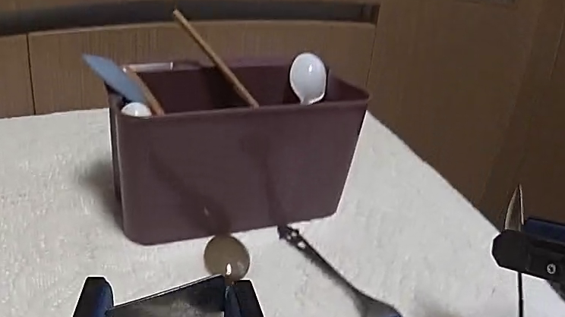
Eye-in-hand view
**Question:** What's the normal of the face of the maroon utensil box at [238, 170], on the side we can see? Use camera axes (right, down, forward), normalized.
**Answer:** [0.42, 0.53, -0.73]

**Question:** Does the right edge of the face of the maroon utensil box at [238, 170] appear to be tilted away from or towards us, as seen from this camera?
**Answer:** Away from us

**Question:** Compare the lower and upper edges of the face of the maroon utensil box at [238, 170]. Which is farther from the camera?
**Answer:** The lower edge

